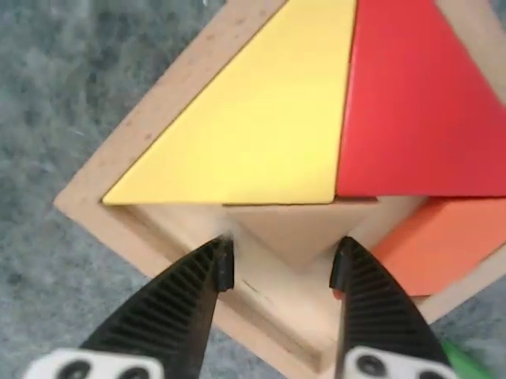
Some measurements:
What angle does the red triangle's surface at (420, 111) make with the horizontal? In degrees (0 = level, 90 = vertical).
4 degrees.
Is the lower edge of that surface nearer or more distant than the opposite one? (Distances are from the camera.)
More distant.
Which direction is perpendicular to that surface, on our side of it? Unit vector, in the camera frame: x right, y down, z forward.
(-0.01, 0.40, -0.92)
